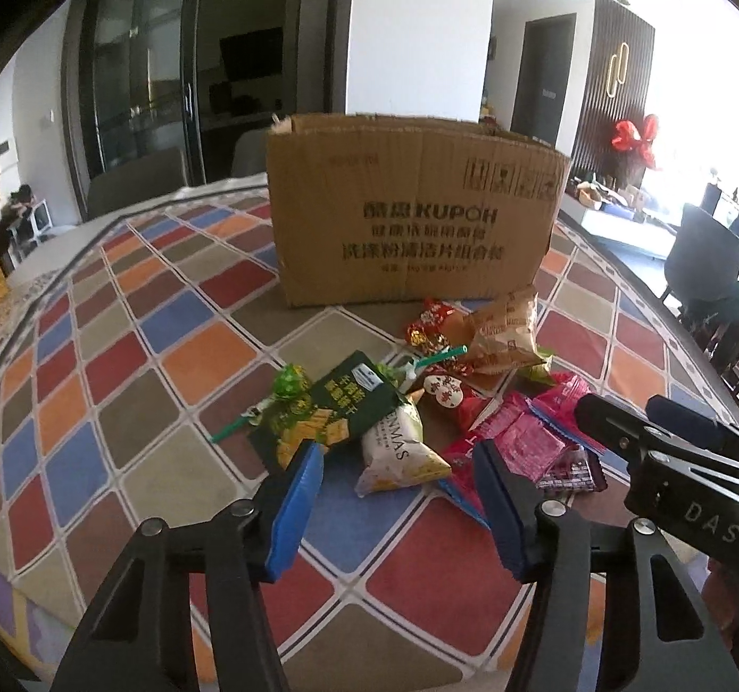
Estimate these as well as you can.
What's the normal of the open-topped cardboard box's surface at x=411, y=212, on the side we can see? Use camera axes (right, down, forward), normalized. (0.10, 0.72, -0.69)
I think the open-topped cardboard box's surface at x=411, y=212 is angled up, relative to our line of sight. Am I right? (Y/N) N
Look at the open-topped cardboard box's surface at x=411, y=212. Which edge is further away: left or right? Right
